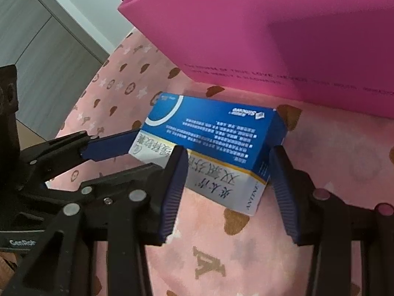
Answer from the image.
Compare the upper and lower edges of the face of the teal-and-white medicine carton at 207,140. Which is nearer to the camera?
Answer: the lower edge
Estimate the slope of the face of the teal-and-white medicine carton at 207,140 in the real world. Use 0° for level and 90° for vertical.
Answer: 3 degrees
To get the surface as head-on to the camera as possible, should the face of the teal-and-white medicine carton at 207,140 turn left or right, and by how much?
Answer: turn it 35 degrees right
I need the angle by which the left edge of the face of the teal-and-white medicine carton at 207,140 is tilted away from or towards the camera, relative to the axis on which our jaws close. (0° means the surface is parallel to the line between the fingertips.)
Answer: 29 degrees away from the camera
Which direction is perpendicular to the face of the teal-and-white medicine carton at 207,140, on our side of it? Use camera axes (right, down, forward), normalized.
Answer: x=-0.57, y=-0.34, z=-0.75
